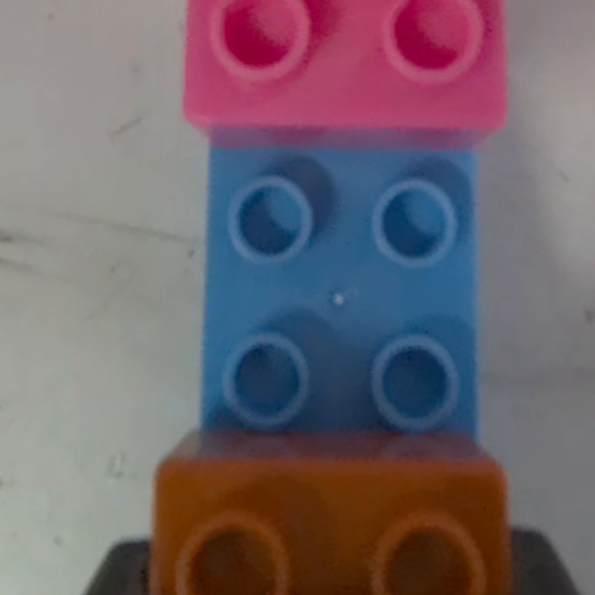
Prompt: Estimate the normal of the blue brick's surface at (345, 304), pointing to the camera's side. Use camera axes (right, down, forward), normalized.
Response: (-0.07, 0.12, -0.99)

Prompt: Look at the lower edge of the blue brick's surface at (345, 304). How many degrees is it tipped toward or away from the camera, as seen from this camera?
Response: away from the camera by 7°

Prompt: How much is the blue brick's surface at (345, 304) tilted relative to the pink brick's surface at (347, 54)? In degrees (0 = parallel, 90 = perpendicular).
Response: 3°

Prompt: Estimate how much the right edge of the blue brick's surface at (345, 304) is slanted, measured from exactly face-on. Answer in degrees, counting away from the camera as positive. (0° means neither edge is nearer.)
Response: -1

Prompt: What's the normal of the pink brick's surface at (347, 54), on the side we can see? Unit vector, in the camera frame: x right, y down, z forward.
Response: (-0.08, 0.07, -0.99)

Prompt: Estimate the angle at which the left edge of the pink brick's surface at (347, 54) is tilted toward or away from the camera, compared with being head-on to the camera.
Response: away from the camera by 2°

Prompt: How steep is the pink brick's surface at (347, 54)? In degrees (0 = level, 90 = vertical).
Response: 4°

